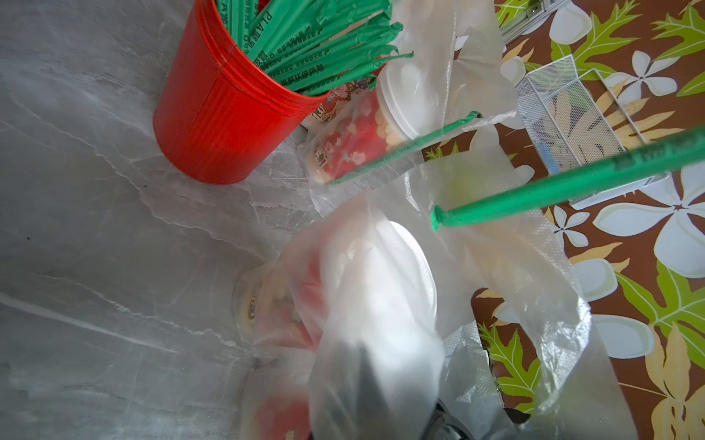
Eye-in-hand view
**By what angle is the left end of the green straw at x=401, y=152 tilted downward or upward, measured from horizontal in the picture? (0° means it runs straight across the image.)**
Down by 26°.

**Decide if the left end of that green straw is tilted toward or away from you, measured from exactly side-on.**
Away.

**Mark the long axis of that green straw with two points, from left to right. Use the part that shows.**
x=333, y=184 and x=481, y=113

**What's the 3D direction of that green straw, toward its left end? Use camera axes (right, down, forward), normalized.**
x=-0.71, y=0.20, z=0.68

